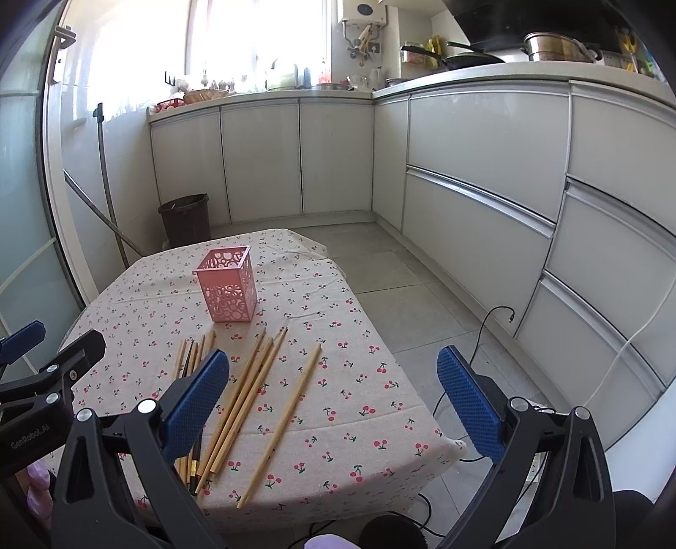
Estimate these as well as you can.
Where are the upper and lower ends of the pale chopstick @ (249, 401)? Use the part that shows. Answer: (287, 327) and (213, 473)
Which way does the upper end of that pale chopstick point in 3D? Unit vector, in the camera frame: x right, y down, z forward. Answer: [0.19, -0.49, 0.85]
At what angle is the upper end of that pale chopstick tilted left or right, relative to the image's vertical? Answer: 27 deg right
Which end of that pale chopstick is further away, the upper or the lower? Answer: upper
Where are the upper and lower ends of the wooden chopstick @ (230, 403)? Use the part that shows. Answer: (266, 329) and (199, 476)
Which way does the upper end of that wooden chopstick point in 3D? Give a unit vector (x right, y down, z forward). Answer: [0.13, -0.50, 0.85]
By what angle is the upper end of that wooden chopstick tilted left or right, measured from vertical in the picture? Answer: 25 deg right
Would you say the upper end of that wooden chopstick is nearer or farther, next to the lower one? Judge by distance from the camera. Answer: farther
